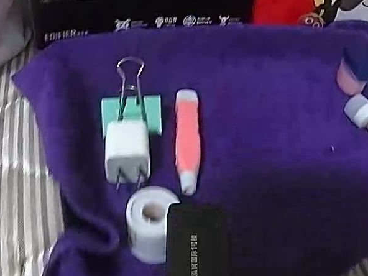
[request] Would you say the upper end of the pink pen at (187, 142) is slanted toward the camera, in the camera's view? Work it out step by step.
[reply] Ends: upper (187, 89); lower (187, 195)
Axis, lower to upper (right, down, forward): [0.00, -0.75, 0.66]
Result: nope
